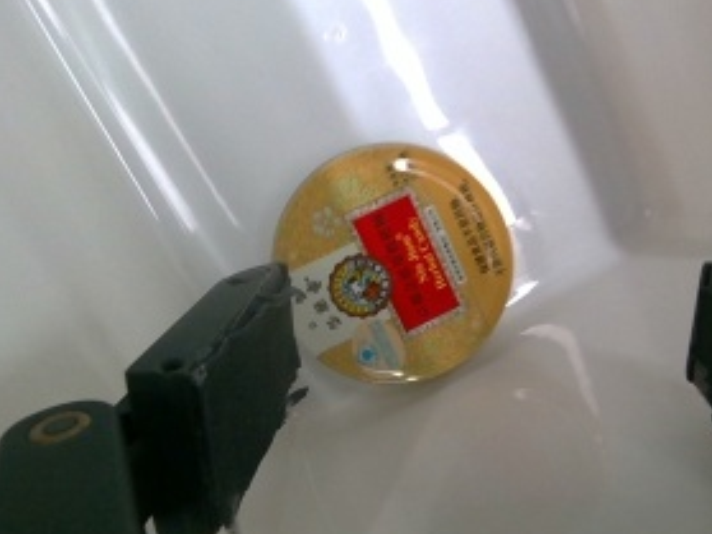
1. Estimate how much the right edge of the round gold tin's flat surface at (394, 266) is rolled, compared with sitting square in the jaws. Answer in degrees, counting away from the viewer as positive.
8
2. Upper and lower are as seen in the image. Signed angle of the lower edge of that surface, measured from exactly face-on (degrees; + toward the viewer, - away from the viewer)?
-7
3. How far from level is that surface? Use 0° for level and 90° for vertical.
3°.
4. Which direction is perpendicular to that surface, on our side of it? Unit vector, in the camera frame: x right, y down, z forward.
[-0.01, 0.13, -0.99]
